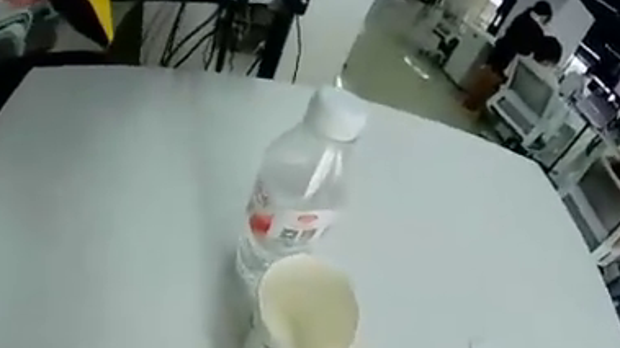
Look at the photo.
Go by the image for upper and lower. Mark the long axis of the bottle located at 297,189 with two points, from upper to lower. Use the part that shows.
351,94 and 244,284

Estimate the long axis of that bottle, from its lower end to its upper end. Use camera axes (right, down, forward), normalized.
[0.43, -0.76, -0.48]

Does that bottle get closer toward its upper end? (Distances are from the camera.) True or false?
True

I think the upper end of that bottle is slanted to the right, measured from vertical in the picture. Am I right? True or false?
True

